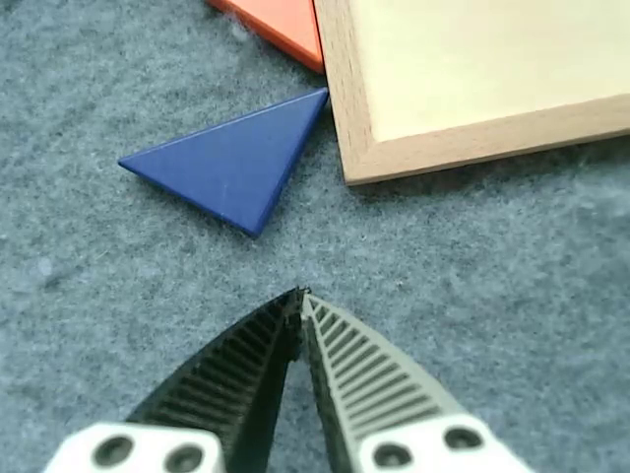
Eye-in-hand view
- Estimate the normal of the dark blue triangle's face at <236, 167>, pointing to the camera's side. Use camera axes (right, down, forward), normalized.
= [-0.06, -0.05, -1.00]
